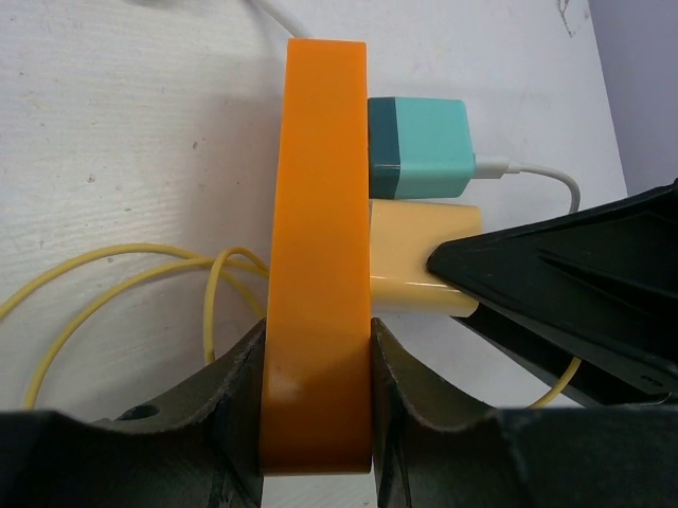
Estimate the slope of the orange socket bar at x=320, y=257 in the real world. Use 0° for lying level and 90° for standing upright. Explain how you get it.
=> Ends: upper x=324, y=40; lower x=316, y=474
Axis, lower to upper (right, down, forward): (0.00, -0.94, 0.34)
Up: (0.61, -0.12, -0.78)
Result: 9 deg.
